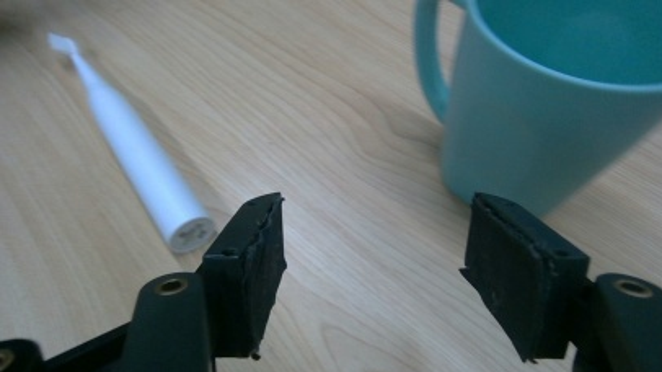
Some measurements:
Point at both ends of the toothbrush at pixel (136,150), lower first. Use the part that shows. (197,247) and (59,30)
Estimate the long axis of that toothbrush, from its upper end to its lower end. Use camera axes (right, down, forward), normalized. [0.61, 0.60, -0.51]
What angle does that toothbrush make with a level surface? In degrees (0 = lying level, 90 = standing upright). 3 degrees
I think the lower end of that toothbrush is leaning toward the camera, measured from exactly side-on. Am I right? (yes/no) yes
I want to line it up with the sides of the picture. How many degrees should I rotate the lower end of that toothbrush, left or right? turn it 32 degrees left
